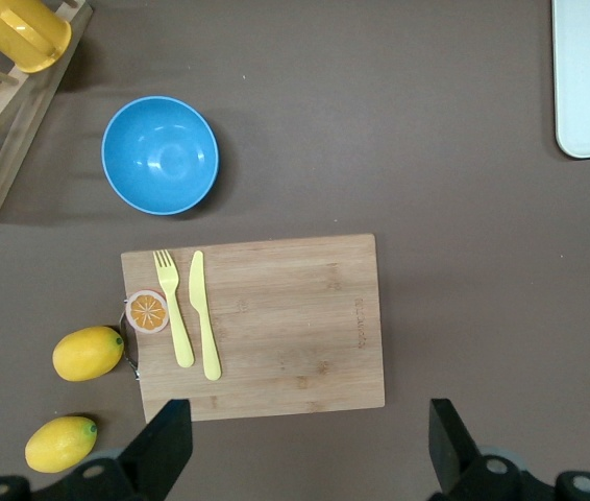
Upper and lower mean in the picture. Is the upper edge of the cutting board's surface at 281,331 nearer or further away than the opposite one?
nearer
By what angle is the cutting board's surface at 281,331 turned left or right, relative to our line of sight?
7 degrees left
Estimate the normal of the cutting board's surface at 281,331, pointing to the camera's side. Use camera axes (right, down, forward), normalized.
x=-0.09, y=0.12, z=-0.99
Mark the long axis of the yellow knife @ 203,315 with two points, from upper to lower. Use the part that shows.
192,251 and 214,380
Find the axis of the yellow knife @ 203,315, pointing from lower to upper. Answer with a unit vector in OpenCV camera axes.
x=-0.14, y=-0.99, z=-0.10
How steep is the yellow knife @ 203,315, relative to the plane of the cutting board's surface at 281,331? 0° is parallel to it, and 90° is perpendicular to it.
0 degrees
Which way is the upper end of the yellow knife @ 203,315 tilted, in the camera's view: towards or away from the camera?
towards the camera
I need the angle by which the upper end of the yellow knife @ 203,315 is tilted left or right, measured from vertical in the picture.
10 degrees left
